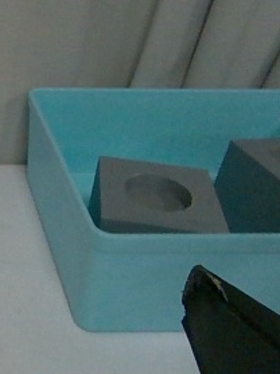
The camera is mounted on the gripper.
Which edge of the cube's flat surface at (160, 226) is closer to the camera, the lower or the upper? Lower
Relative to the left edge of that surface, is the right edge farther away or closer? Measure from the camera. Farther away
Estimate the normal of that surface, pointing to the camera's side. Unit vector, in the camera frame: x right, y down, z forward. x=0.22, y=-0.81, z=-0.55
